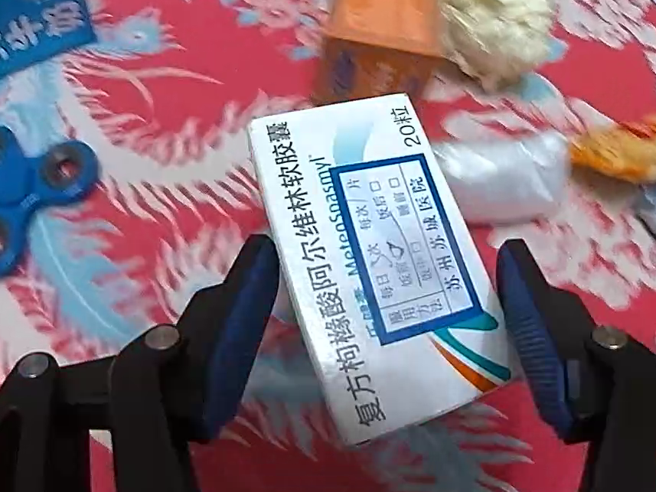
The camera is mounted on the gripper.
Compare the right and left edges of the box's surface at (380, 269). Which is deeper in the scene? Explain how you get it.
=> Normal (right, down, forward): (0.10, -0.31, -0.95)
Result: right
